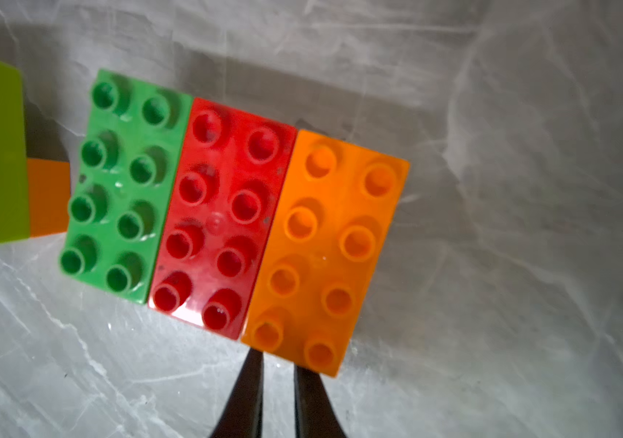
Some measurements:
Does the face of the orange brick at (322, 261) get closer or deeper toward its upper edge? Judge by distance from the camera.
closer
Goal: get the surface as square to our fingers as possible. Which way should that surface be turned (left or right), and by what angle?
turn it right by 7°
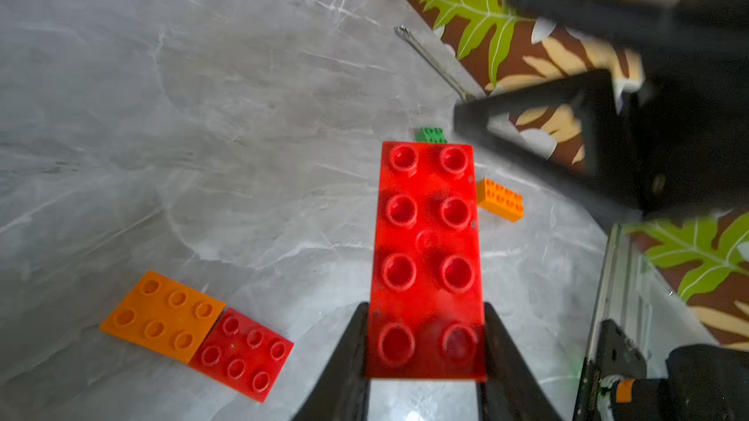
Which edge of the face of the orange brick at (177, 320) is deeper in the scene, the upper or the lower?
upper
